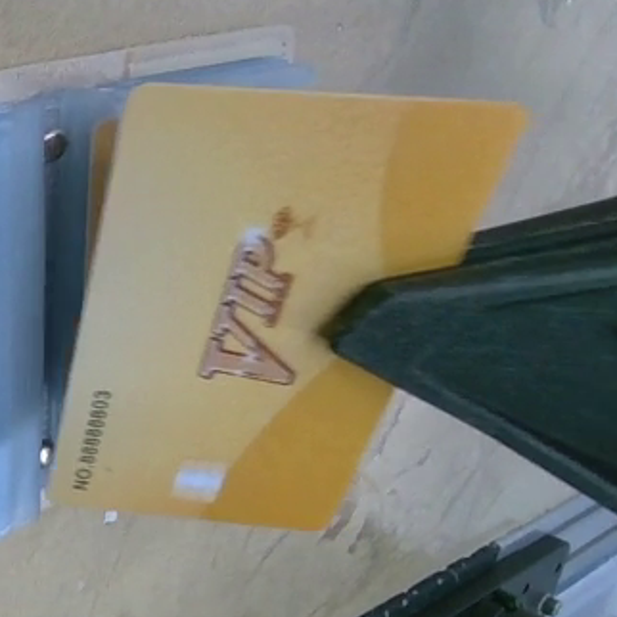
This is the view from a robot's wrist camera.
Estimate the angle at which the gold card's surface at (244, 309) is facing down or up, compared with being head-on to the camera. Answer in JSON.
{"direction": "down", "degrees": 32}
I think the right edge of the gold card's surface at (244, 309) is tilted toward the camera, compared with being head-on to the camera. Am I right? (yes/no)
No
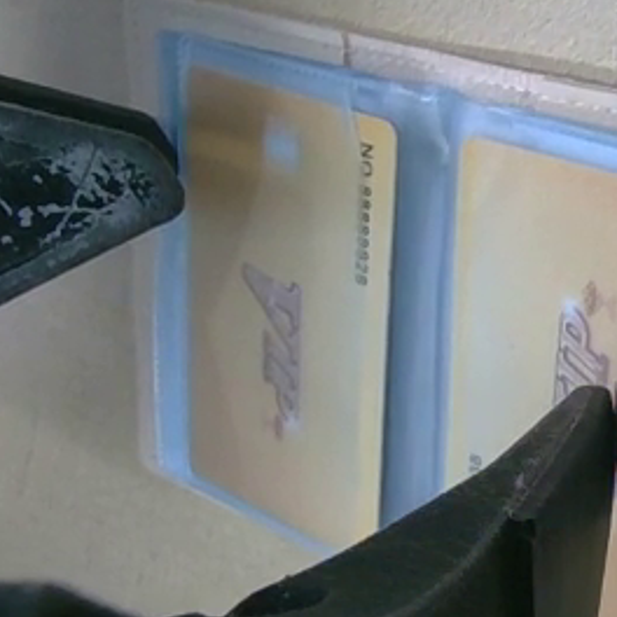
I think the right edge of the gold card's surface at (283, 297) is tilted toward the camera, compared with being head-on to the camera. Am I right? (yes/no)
Yes
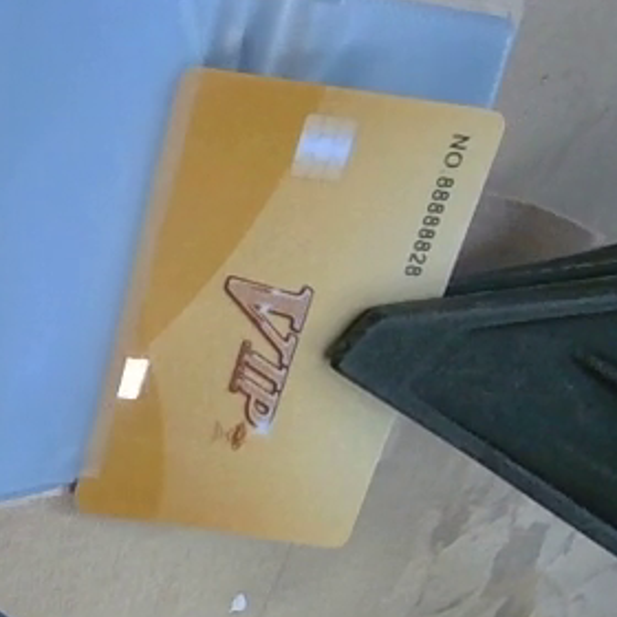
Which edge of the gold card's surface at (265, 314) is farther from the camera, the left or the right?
The right edge
